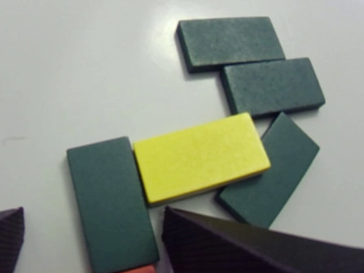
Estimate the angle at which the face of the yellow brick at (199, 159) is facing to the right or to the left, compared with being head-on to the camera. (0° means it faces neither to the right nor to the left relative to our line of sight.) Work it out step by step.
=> Normal (right, down, forward): (0.12, -0.31, -0.94)
Result: right by 10 degrees
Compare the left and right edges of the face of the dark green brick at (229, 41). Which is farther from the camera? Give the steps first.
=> Normal (right, down, forward): (0.23, -0.30, -0.92)
Result: right
